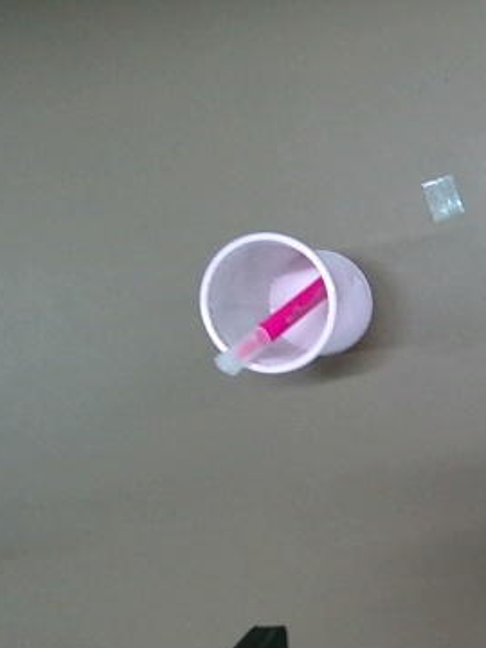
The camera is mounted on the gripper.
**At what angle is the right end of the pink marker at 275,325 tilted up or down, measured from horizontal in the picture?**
39 deg up

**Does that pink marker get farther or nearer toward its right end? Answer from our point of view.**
Farther

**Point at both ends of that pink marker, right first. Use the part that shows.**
326,284 and 221,369

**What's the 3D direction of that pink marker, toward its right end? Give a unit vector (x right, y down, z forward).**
(0.75, -0.63, 0.20)

